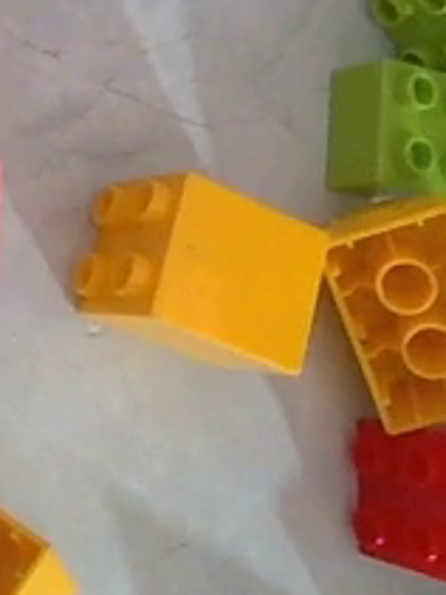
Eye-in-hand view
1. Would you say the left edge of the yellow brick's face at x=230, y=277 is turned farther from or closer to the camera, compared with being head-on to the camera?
closer to the camera
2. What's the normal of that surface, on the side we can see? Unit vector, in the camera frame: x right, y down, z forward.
[0.57, 0.01, -0.82]
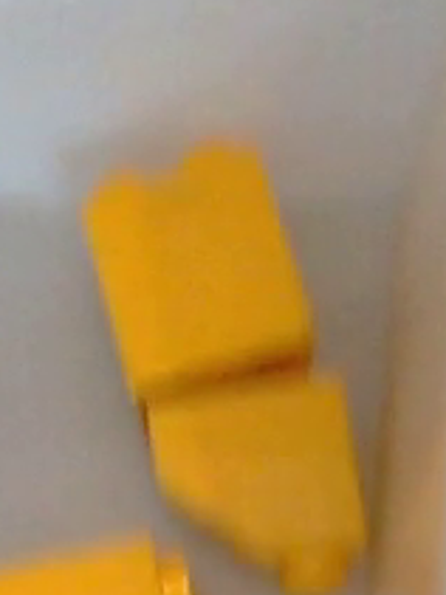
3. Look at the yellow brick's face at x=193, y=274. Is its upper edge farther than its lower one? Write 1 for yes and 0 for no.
1
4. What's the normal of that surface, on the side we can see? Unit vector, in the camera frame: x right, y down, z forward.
[-0.04, -0.38, -0.93]
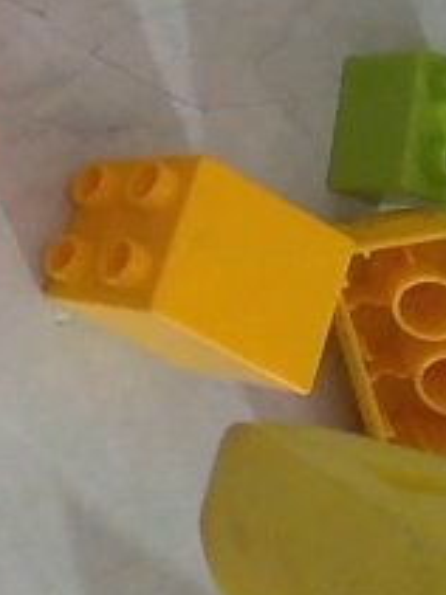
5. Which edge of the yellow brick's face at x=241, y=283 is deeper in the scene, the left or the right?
the right edge
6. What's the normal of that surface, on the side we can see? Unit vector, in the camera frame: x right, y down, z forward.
[0.67, 0.06, -0.74]
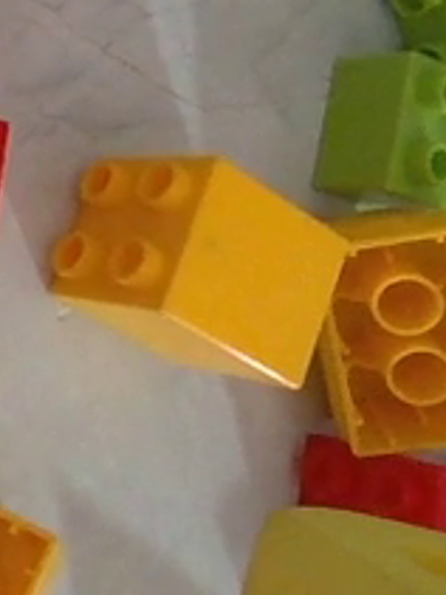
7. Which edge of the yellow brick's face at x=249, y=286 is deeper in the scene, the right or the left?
the right edge
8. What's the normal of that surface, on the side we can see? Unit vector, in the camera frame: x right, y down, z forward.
[0.72, 0.09, -0.69]
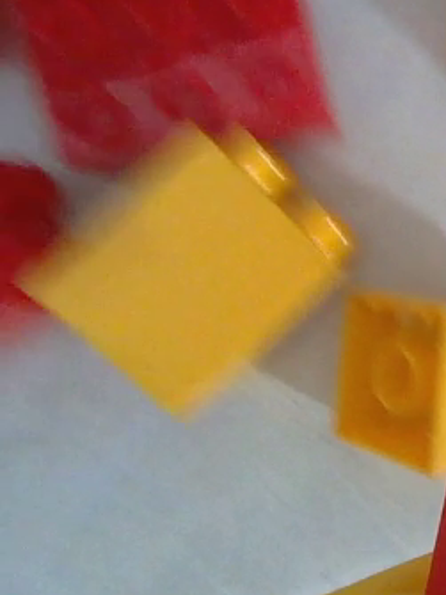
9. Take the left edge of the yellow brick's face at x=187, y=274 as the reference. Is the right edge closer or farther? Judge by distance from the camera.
closer
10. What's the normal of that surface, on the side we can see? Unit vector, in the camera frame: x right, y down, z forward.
[-0.29, 0.05, -0.96]
